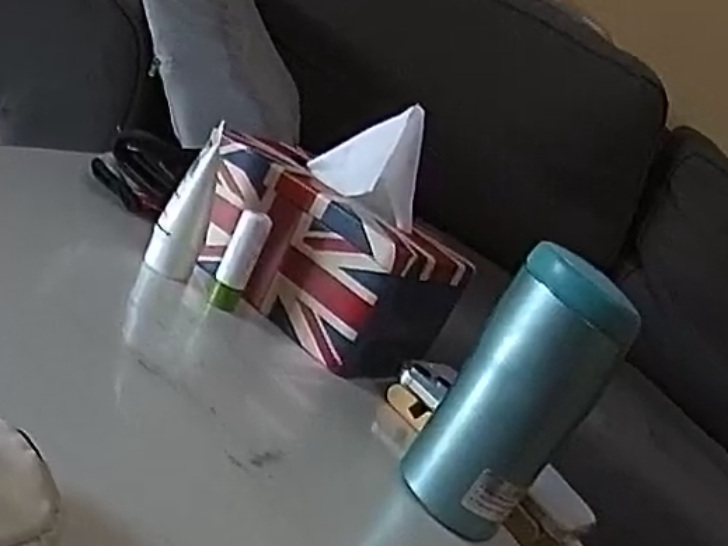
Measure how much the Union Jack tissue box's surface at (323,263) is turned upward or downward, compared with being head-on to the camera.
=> 1 degree up
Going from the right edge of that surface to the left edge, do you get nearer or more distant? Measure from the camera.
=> more distant
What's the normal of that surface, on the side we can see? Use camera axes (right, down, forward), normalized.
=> x=-0.51, y=-0.02, z=-0.86
